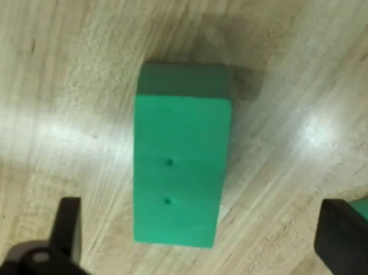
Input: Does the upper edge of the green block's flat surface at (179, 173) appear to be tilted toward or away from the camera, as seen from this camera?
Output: Toward the camera.
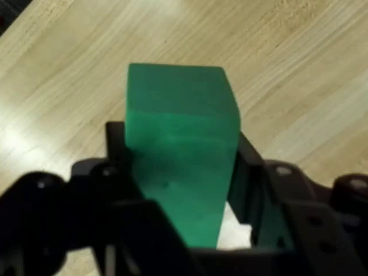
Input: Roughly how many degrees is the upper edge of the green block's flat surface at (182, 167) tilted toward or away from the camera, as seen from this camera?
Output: 32° toward the camera.
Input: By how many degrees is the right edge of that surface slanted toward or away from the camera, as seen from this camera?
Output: 5° away from the camera.
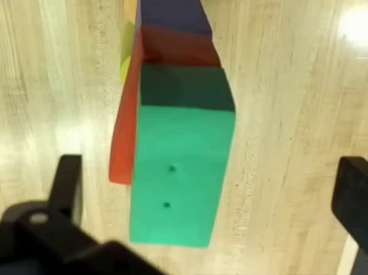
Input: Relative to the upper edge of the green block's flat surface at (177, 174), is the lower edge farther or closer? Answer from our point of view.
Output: Farther.
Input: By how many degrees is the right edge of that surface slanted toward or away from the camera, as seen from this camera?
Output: 6° away from the camera.
